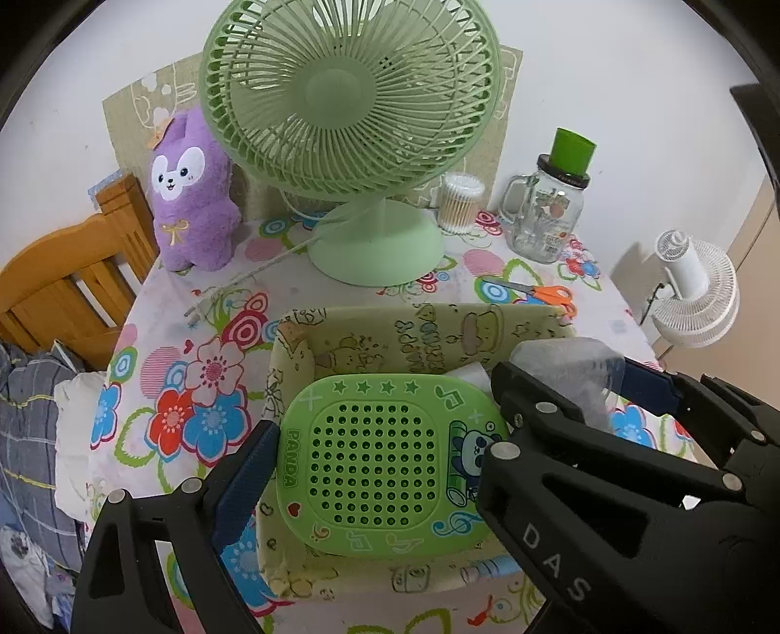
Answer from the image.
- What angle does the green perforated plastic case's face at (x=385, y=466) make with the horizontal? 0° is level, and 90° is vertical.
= 7 deg.
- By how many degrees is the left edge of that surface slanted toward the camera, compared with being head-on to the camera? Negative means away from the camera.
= -2
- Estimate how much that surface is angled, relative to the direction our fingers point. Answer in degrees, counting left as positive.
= 2
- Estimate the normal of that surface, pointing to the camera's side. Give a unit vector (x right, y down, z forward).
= (-0.03, -0.55, -0.83)
